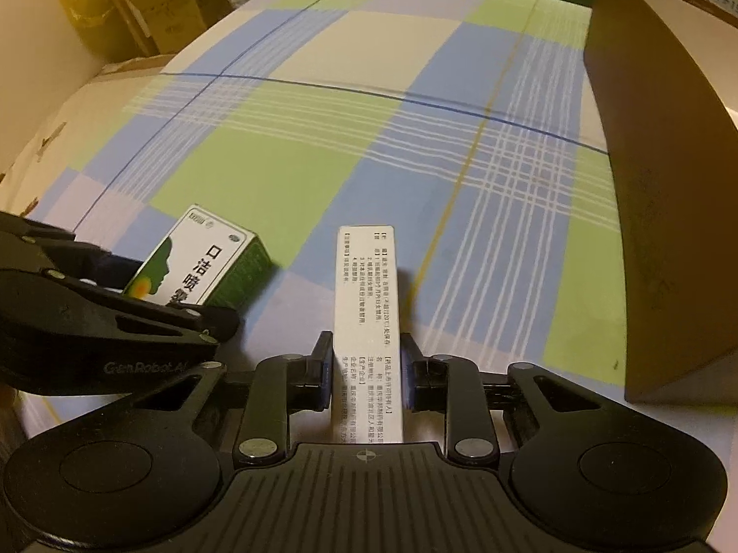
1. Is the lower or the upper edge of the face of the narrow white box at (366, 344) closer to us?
the lower edge
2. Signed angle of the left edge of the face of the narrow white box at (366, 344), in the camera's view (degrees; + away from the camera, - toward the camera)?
3
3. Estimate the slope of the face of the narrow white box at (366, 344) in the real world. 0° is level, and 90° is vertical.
4 degrees
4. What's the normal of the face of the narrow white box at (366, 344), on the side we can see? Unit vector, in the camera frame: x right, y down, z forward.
[-0.05, -0.49, -0.87]
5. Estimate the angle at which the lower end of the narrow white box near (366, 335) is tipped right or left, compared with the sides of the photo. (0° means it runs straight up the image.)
0 degrees
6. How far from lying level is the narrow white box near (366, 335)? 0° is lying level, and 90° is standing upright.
2 degrees
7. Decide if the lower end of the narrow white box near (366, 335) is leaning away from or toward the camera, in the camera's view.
toward the camera
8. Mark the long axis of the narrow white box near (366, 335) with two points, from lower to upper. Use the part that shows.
(366, 443) and (367, 225)
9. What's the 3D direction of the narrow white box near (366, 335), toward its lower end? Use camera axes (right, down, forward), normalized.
[0.00, 0.87, -0.49]
